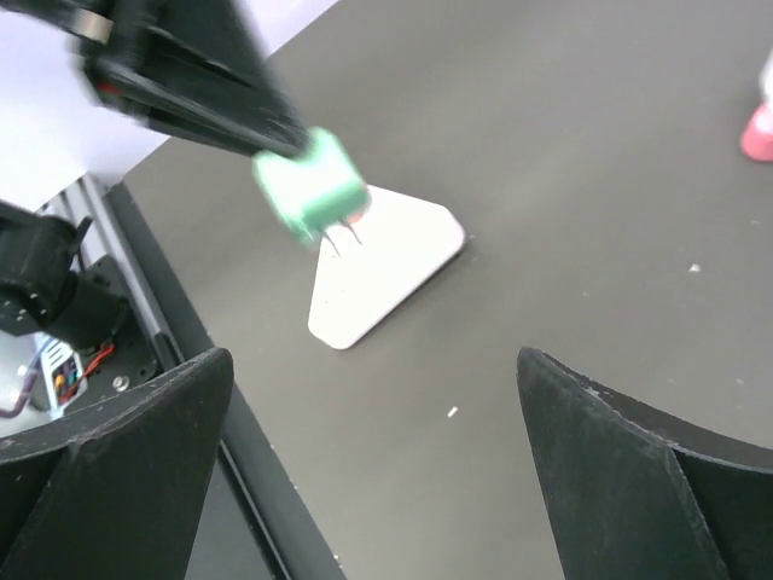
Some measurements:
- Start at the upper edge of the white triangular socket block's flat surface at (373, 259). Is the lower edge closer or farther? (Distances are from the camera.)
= Closer
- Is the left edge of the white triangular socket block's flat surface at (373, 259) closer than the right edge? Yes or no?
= No
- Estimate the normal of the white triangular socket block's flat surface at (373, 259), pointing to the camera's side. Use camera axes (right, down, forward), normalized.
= x=-0.50, y=-0.42, z=-0.76
